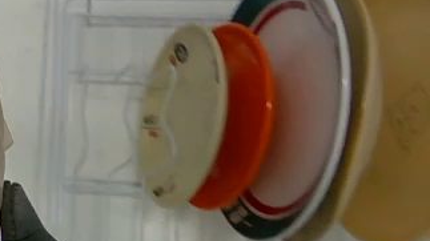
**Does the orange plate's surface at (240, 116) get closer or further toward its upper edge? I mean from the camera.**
Further

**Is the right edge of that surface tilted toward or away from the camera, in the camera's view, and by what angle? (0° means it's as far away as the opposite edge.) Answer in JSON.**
{"direction": "toward", "degrees": 54}

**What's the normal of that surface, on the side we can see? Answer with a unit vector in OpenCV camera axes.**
[-0.82, -0.16, -0.55]

